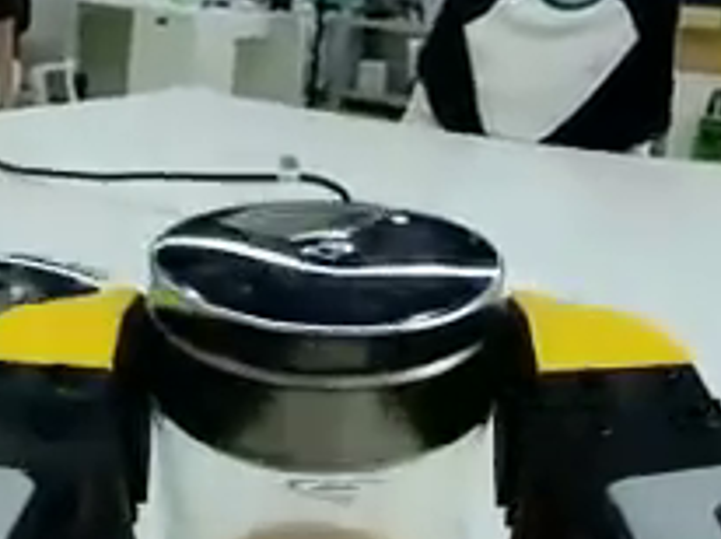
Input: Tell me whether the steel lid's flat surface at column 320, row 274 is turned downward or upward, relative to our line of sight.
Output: Upward.
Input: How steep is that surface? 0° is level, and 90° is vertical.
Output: 8°.
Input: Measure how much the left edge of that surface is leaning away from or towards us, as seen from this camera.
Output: Towards us by 4°.
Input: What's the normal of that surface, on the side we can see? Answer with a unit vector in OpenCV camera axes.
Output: (0.05, -0.87, -0.49)
